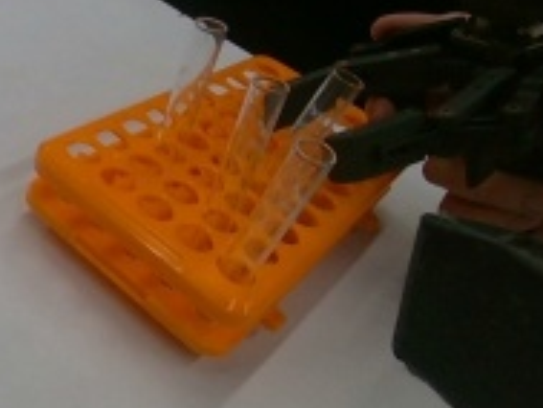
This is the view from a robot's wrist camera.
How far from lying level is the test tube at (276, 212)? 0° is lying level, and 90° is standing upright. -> 82°
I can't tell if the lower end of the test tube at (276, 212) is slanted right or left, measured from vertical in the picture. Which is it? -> left
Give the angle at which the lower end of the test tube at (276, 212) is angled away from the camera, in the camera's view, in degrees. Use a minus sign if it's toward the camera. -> 40
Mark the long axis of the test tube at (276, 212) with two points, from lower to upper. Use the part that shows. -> (230, 279) and (324, 141)
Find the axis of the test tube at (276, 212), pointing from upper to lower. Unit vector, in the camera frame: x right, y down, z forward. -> [-0.41, 0.66, 0.62]
